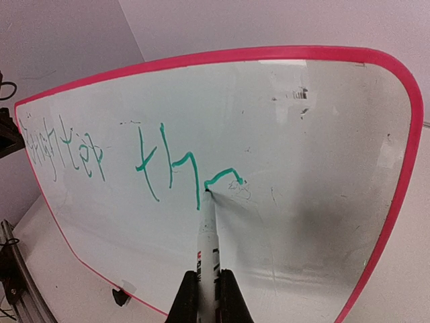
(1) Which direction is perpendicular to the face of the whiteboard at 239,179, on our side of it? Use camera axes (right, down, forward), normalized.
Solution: x=-0.44, y=0.42, z=-0.79
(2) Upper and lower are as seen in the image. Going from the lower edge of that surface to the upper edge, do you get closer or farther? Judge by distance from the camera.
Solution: closer
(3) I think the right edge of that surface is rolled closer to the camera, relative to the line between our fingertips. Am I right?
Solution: yes
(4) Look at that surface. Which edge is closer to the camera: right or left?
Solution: right
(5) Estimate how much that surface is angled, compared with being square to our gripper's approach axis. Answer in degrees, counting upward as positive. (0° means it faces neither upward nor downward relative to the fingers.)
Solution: -1
